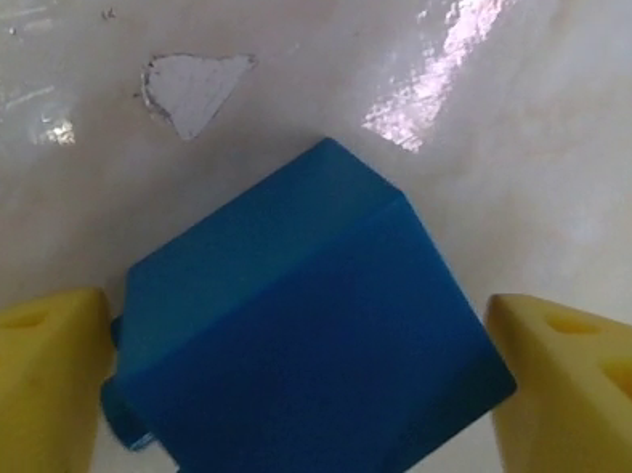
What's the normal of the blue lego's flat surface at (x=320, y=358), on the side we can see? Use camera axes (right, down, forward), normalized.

[0.19, 0.36, -0.91]

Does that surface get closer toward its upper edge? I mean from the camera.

yes

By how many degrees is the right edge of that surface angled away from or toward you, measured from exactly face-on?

13 degrees away

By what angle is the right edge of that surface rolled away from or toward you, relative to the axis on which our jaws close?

9 degrees away

